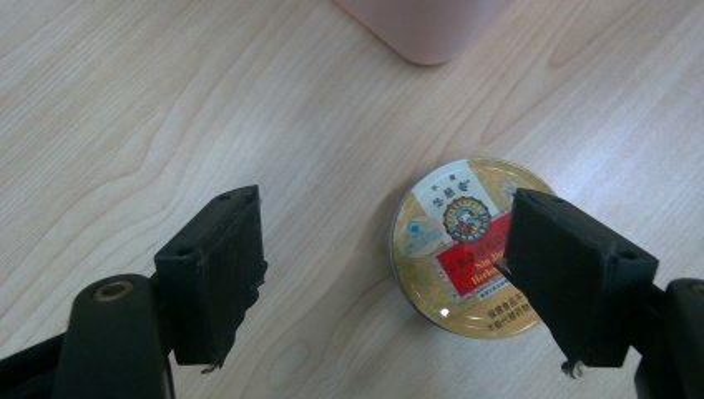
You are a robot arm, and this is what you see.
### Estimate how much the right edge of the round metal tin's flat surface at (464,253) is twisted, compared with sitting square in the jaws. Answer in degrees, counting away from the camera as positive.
-4

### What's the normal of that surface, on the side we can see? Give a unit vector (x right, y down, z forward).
(-0.07, -0.15, -0.99)

